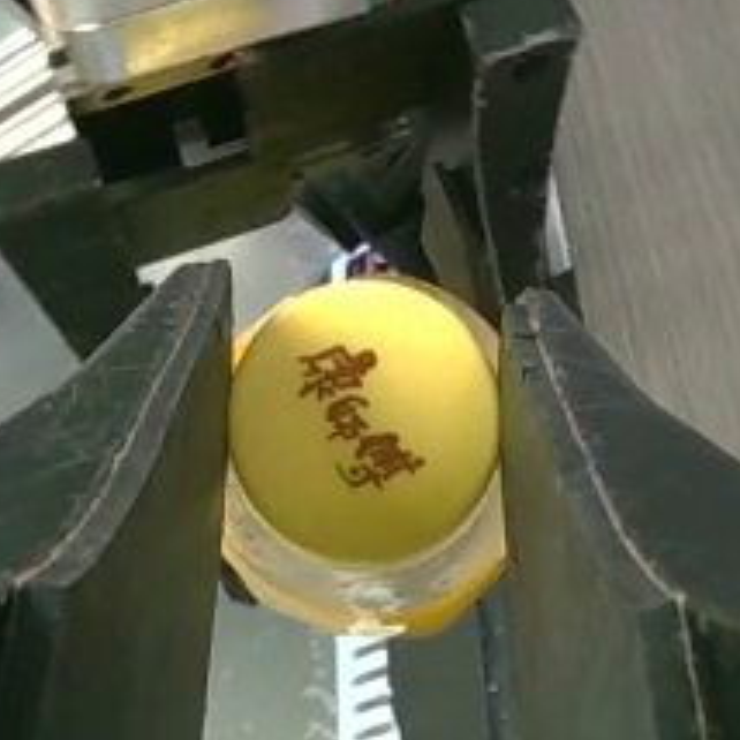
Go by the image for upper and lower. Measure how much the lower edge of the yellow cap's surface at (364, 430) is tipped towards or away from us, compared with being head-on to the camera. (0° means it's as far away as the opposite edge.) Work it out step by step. Normal (right, down, forward): [-0.02, -0.05, -1.00]
Result: 0°
